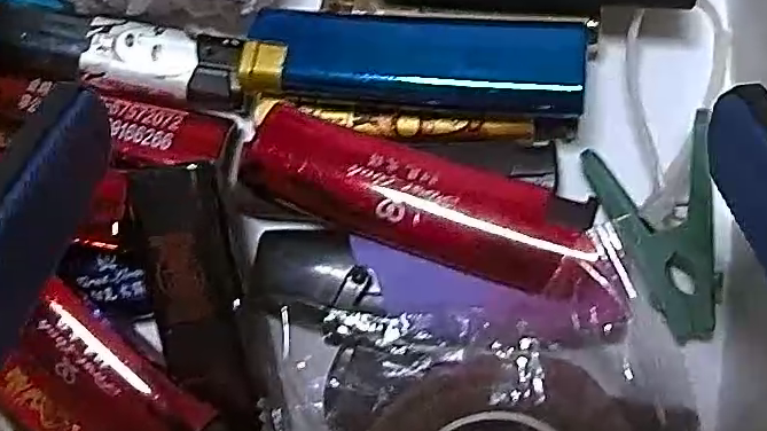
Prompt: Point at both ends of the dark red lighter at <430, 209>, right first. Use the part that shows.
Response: <616, 270> and <248, 134>

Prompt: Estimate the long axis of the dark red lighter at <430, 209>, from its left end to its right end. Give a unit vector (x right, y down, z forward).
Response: [0.90, 0.37, -0.23]

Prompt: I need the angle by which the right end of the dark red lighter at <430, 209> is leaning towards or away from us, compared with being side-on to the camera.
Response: towards us by 11°

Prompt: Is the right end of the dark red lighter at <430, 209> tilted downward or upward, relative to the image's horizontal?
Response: downward

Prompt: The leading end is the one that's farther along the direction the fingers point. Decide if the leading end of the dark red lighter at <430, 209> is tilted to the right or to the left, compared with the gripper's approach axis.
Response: to the left

